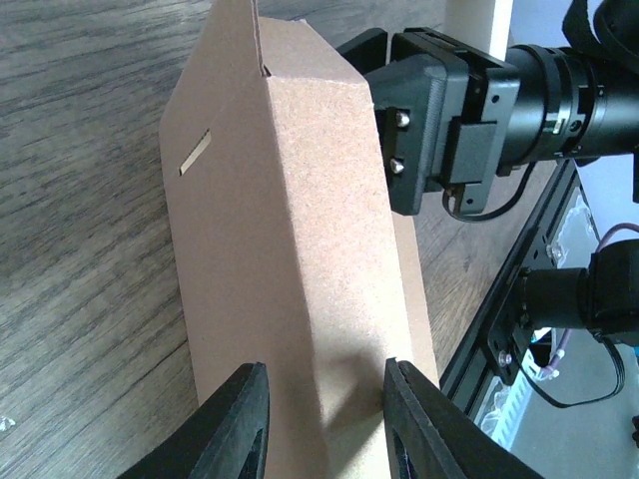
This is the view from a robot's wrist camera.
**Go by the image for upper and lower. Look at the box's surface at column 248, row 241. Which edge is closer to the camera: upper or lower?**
the upper edge

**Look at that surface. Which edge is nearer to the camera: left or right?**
the right edge

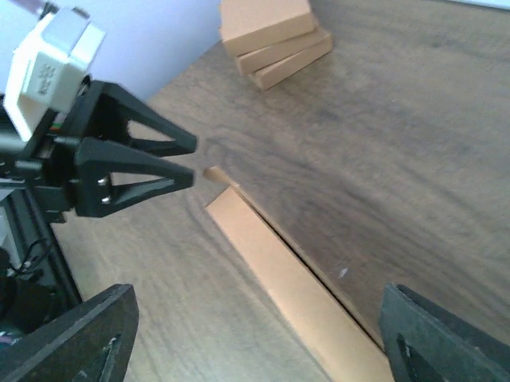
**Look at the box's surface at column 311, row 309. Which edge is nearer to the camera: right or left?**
the right edge

